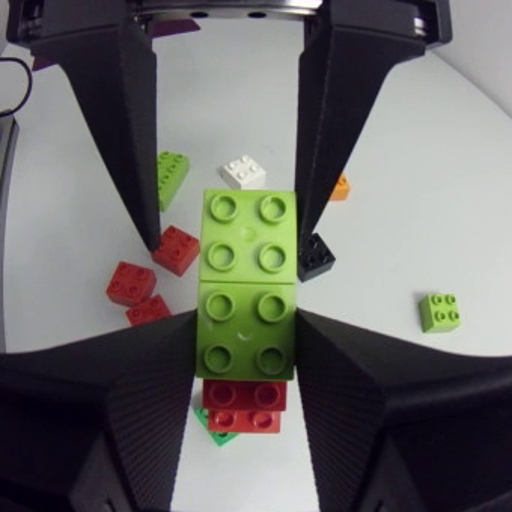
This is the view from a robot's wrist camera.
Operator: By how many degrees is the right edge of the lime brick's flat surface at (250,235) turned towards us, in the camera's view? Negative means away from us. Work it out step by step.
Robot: Normal (right, down, forward): [0.00, -0.20, -0.98]
Result: 1
